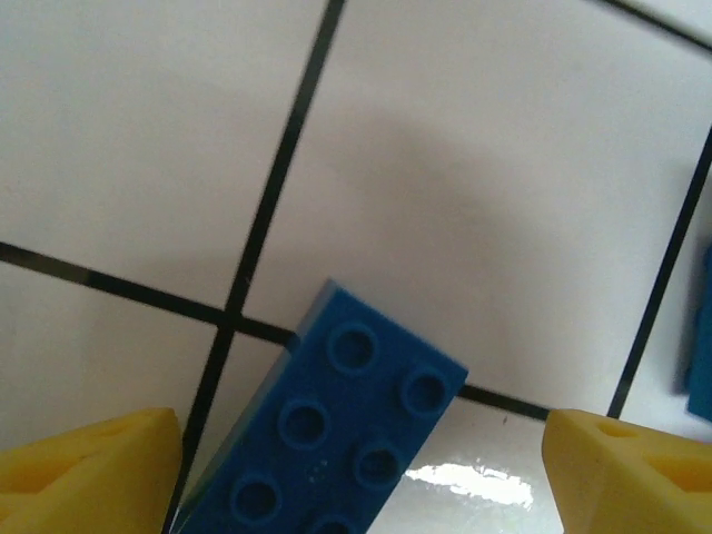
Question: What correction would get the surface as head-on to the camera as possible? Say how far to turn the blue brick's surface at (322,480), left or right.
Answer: turn it 5 degrees left

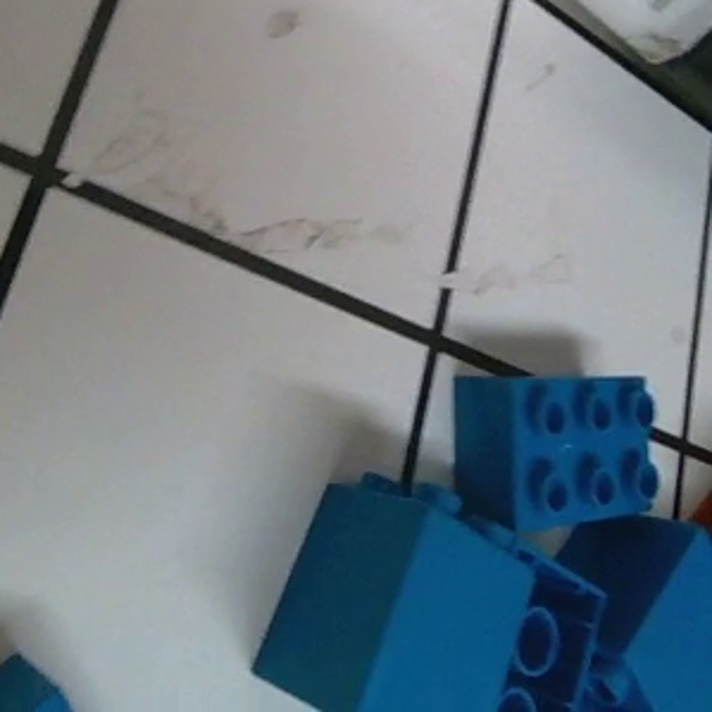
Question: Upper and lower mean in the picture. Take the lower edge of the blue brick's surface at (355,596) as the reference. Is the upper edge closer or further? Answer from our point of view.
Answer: further

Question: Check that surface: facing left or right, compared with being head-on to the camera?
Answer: left

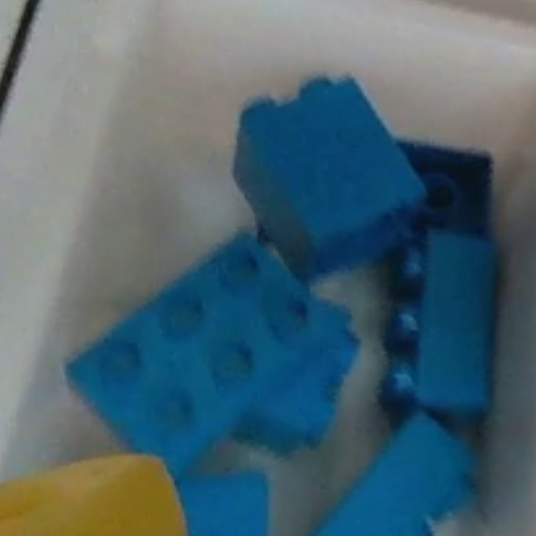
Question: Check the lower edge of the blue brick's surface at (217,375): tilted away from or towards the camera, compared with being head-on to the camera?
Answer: towards the camera

